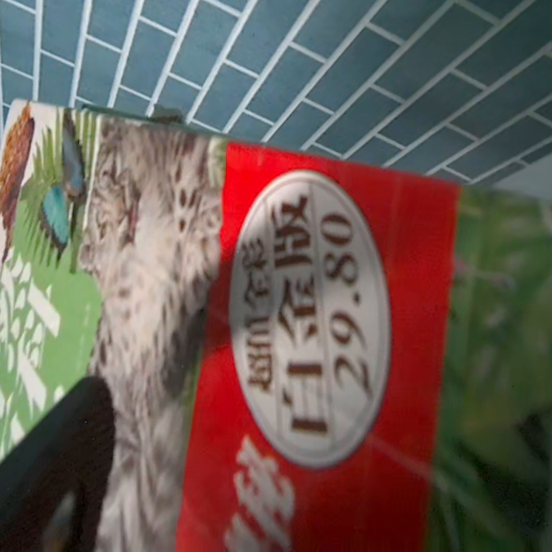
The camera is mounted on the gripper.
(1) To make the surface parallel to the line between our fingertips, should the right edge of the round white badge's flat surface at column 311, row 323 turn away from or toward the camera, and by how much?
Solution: turn it away from the camera by 39 degrees
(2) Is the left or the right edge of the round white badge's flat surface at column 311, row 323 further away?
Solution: the left edge
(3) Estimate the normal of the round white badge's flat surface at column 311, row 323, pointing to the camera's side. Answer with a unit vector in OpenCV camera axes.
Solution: (-0.69, 0.06, -0.72)
